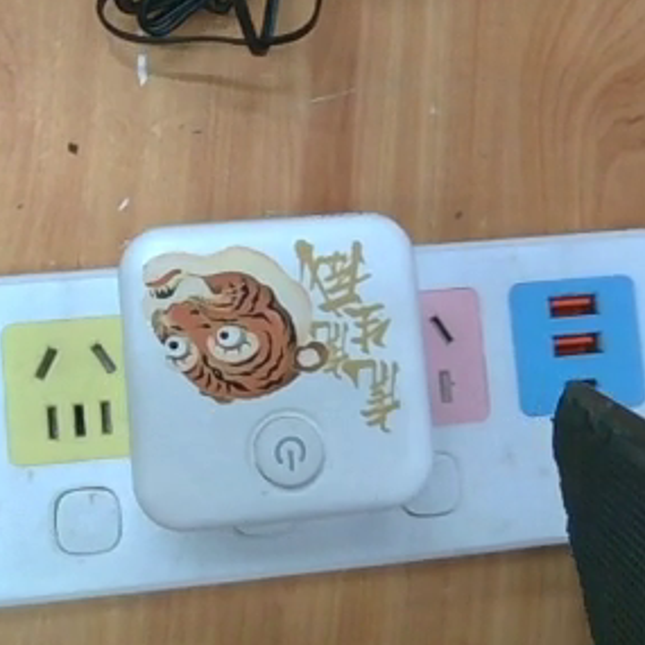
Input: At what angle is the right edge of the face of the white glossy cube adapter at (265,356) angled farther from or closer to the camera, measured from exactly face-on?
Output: farther from the camera by 6°
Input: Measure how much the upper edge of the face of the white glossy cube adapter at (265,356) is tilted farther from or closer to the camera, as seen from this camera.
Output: farther from the camera by 1°
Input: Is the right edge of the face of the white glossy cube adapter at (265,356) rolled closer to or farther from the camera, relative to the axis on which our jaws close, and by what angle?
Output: farther from the camera by 8°
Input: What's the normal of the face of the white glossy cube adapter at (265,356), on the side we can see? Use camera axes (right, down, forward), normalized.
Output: x=0.16, y=-0.06, z=-0.99
